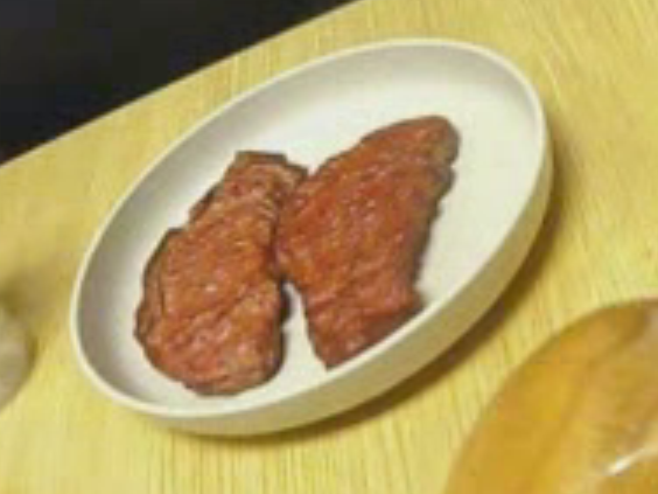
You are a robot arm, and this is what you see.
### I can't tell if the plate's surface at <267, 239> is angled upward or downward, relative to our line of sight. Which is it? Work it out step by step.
Normal (right, down, forward): [-0.48, -0.63, -0.61]
Result: Upward.

